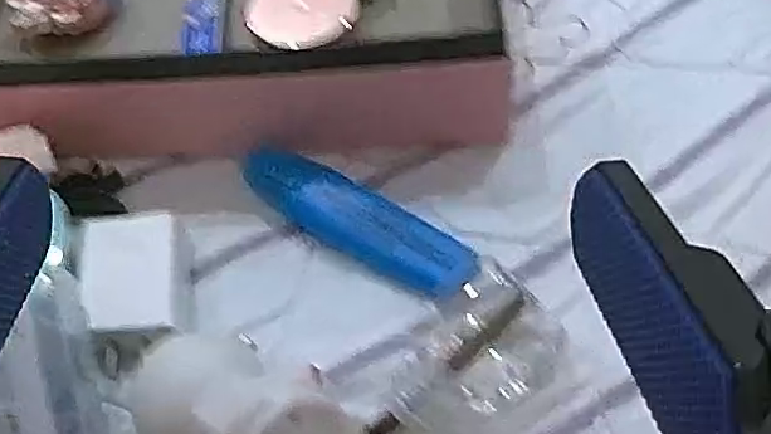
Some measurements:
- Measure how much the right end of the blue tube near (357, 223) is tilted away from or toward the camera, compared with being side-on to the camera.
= 24° toward.
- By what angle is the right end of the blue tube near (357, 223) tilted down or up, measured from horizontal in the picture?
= 30° down.
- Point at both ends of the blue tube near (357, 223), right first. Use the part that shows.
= (469, 284) and (246, 158)
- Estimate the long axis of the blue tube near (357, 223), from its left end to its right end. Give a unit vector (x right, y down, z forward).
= [0.81, 0.45, -0.38]
